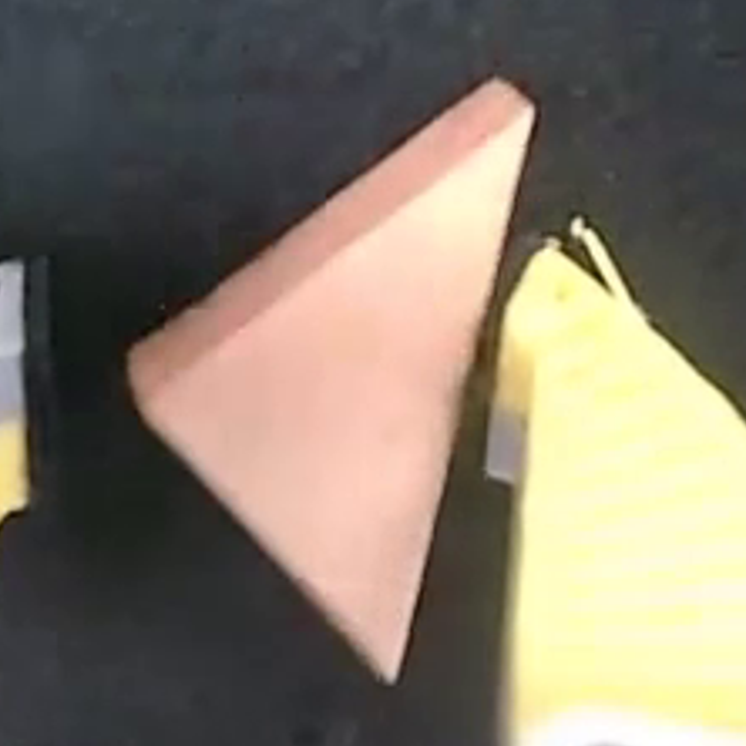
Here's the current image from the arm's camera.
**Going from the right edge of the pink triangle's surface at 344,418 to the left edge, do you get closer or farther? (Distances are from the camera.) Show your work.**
Normal (right, down, forward): (0.30, 0.44, -0.85)
Result: closer

